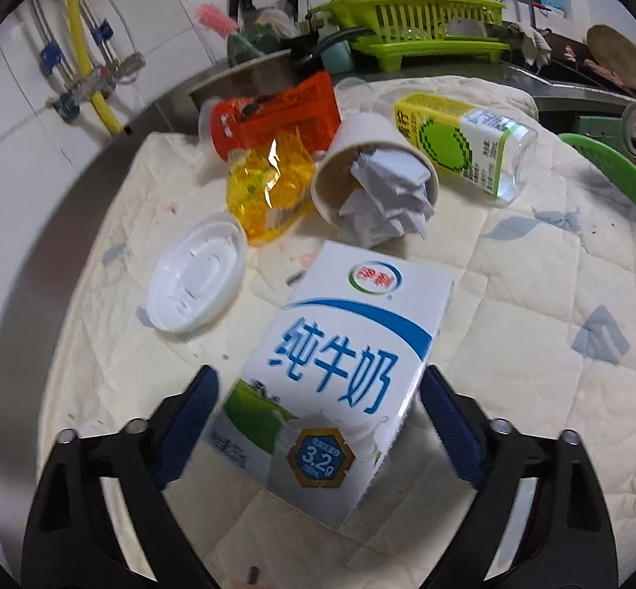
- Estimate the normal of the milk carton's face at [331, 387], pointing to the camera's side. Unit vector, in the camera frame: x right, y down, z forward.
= x=-0.26, y=-0.53, z=-0.81
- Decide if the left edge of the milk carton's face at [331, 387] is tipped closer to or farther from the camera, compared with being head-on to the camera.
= Farther from the camera
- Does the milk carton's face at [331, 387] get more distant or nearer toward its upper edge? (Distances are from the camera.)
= More distant
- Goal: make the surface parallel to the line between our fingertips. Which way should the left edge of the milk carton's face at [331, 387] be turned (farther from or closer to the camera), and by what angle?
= Turn it 16 deg closer to the camera
